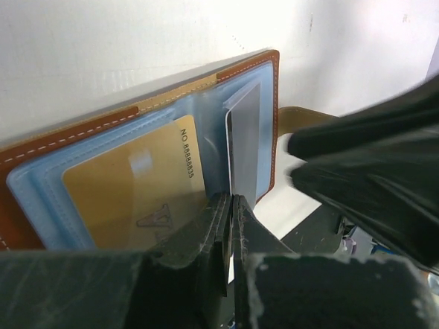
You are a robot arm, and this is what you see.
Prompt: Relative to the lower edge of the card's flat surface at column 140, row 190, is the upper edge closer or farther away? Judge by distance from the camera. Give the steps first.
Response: Normal (right, down, forward): x=0.71, y=0.31, z=-0.63
Result: Closer.

